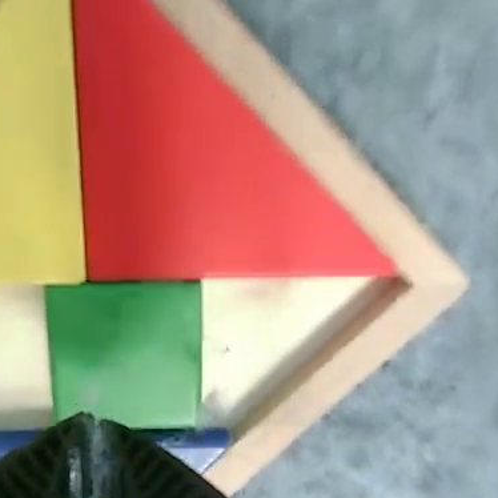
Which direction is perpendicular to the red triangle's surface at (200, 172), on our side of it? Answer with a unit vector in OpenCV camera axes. [0.18, 0.19, -0.96]
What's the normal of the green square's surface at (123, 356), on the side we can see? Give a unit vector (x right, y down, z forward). [0.14, 0.16, -0.98]
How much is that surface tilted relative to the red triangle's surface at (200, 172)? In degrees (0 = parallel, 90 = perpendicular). 3°
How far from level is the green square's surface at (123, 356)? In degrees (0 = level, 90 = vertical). 1°
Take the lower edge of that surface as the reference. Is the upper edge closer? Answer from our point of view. yes
